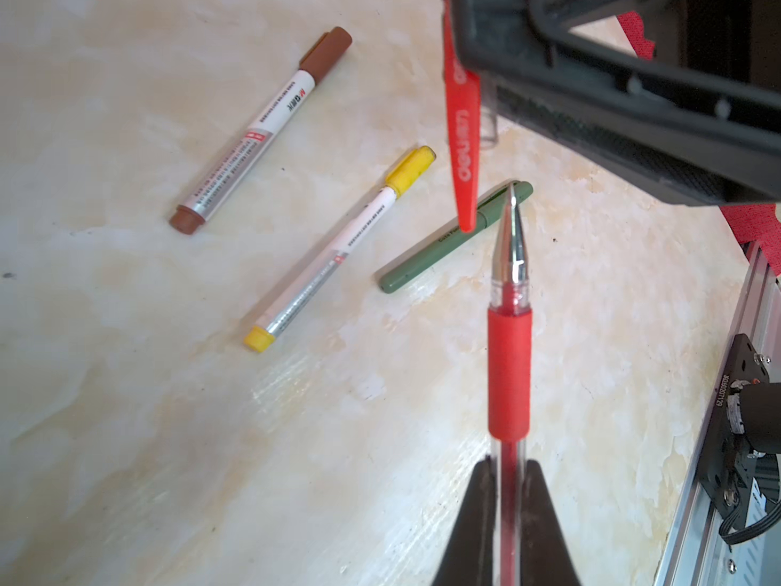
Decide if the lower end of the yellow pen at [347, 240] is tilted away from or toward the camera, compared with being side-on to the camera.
toward the camera

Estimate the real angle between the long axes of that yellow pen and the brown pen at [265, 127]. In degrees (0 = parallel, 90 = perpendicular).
12°

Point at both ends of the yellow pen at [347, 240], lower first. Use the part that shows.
[250, 347] and [430, 148]

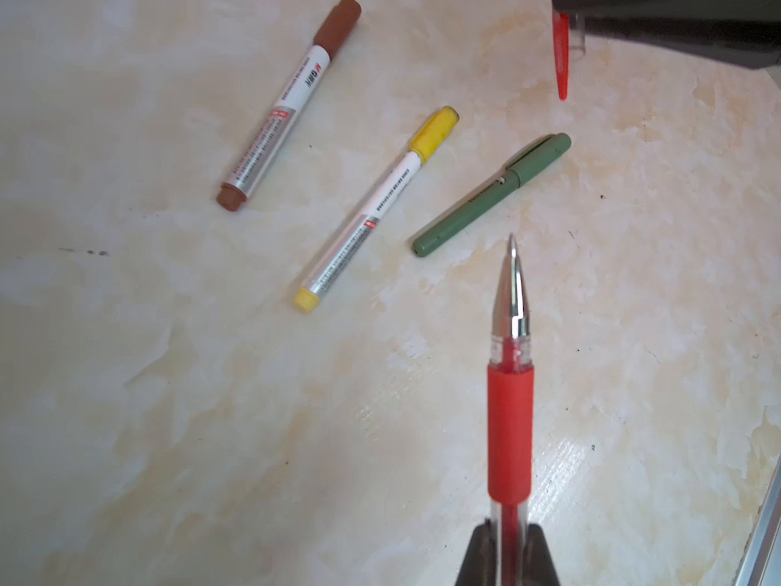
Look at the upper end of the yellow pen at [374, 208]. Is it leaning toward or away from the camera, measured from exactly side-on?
away from the camera

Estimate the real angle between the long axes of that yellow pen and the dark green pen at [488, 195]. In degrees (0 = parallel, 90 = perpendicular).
17°

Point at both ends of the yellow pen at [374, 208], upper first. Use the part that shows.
[452, 108] and [297, 307]

